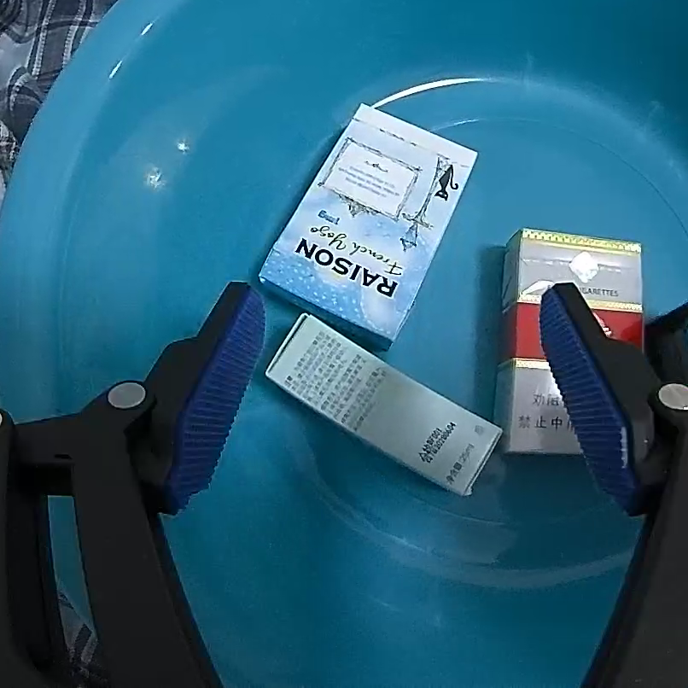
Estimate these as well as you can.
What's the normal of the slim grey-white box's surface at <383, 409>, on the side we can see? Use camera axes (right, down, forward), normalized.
(-0.03, -0.16, -0.99)
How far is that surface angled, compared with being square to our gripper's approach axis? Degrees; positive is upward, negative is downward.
45
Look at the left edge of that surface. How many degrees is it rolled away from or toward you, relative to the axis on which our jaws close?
3 degrees toward me
